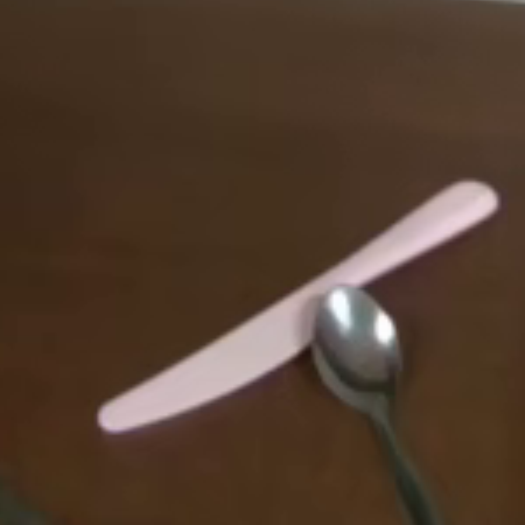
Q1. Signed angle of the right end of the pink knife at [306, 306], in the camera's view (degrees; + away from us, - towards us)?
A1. 33

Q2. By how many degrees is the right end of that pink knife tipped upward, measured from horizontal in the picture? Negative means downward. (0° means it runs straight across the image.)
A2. 34

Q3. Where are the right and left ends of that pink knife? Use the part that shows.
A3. [488, 183] and [110, 440]

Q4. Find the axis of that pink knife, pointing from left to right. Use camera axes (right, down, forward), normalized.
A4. x=0.73, y=-0.45, z=0.51

